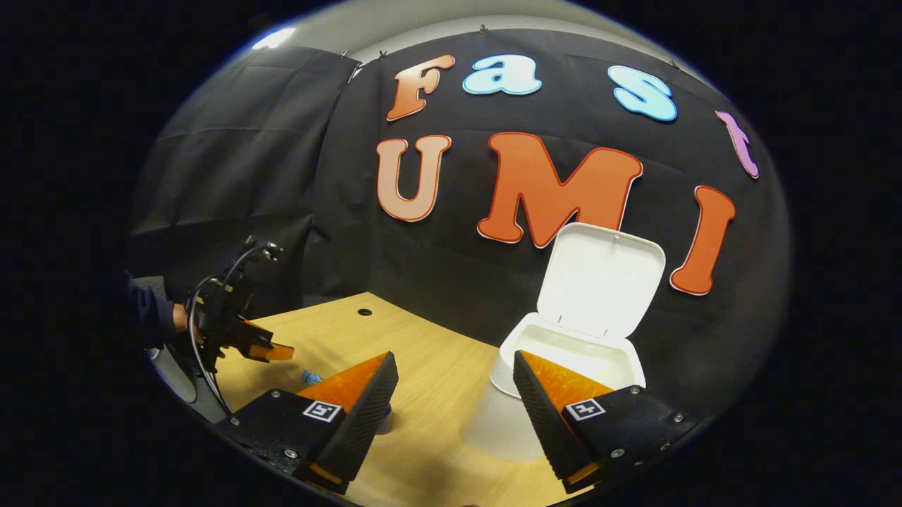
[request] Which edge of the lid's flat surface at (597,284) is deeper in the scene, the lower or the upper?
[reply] Lower
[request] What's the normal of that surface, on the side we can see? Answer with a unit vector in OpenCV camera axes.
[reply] (-0.57, 0.14, -0.81)
